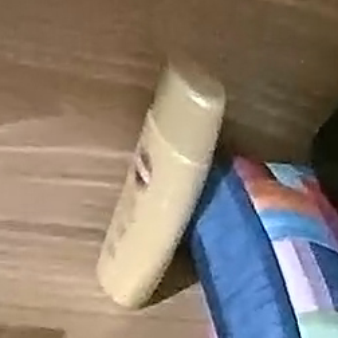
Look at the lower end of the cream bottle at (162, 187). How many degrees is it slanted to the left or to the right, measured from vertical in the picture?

19 degrees to the left

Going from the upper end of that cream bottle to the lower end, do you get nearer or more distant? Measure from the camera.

more distant

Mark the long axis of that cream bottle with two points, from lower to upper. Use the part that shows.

(116, 302) and (199, 68)

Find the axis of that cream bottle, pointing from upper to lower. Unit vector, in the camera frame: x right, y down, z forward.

(-0.31, 0.82, 0.47)

